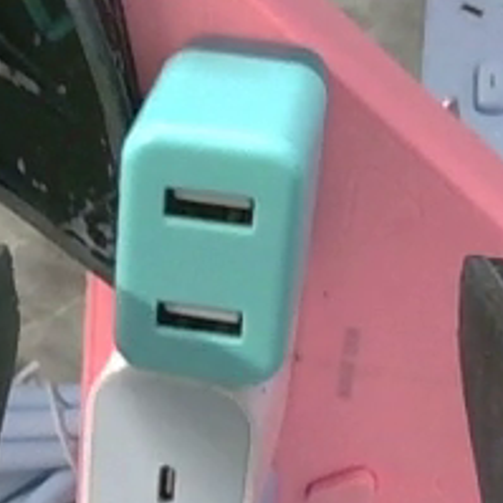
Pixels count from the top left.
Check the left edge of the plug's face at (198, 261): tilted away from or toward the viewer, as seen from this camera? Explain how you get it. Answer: Normal (right, down, forward): (-0.17, 0.41, -0.90)
Result: away
